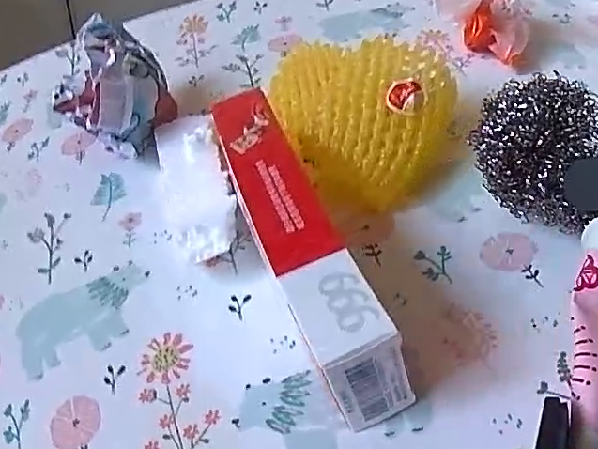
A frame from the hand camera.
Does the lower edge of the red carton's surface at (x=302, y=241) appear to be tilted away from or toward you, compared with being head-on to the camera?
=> toward
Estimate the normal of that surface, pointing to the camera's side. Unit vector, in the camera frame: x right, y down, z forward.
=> (-0.18, -0.71, -0.68)
